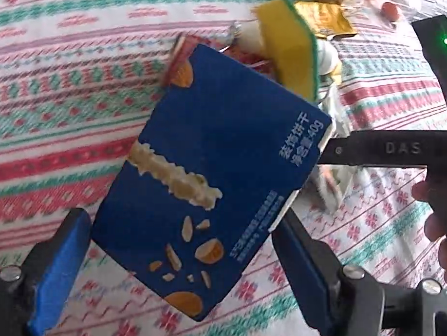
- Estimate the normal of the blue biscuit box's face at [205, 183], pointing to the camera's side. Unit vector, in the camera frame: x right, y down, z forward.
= x=-0.18, y=-0.02, z=-0.98
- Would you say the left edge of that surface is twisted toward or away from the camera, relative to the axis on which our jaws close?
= Away from the camera
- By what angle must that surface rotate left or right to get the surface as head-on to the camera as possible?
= Turn it right by 14°
